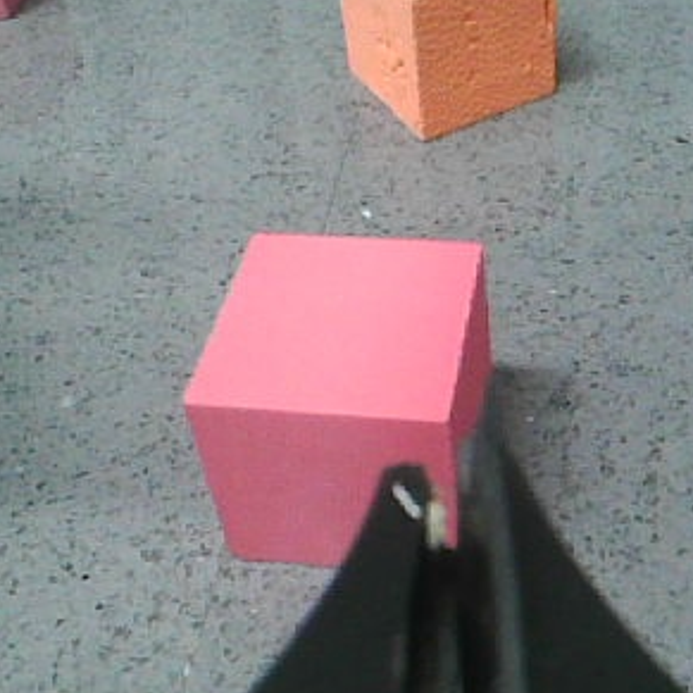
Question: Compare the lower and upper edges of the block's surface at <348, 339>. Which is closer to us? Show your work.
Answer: Normal (right, down, forward): [-0.12, -0.70, -0.71]
Result: lower

